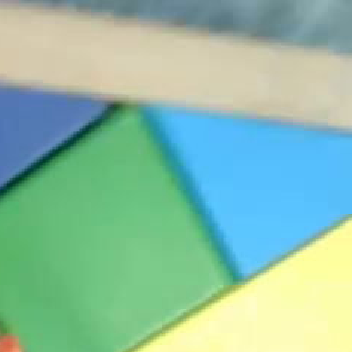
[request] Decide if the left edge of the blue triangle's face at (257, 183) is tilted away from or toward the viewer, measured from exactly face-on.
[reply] Toward
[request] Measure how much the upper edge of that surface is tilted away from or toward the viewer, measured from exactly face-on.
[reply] 18° toward
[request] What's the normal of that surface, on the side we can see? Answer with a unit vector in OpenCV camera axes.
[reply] (0.40, 0.25, -0.88)
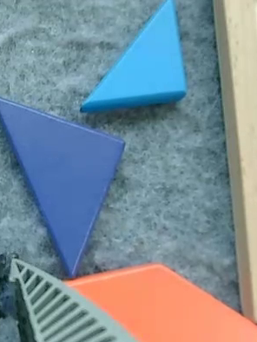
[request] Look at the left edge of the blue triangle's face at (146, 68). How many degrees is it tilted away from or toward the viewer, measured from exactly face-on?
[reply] 12° toward
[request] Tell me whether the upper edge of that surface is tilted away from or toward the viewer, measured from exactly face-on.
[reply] Away
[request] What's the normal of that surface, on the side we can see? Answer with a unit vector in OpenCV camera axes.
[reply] (0.17, -0.17, -0.97)
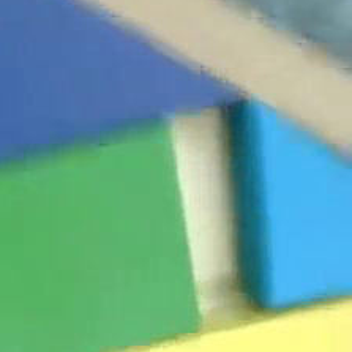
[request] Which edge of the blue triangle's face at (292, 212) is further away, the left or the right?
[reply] Right
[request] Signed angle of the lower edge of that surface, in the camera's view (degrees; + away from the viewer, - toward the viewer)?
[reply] 8
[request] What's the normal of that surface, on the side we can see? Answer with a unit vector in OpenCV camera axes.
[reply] (0.35, 0.07, -0.93)
